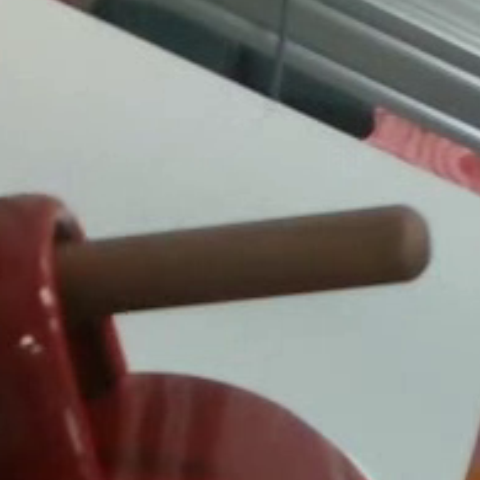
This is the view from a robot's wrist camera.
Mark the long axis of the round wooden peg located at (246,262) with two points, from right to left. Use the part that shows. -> (431,239) and (59,285)
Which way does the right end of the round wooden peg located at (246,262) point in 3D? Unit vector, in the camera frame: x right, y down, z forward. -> [0.97, -0.13, -0.18]
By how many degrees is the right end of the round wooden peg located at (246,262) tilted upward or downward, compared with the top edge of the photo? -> Upward by 7 deg
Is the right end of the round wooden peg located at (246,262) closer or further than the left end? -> Closer
